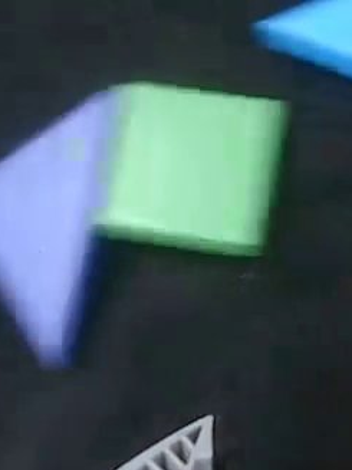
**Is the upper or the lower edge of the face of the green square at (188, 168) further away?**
Upper

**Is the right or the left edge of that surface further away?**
Left

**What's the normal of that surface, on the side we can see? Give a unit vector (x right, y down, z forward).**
x=-0.19, y=-0.26, z=-0.95

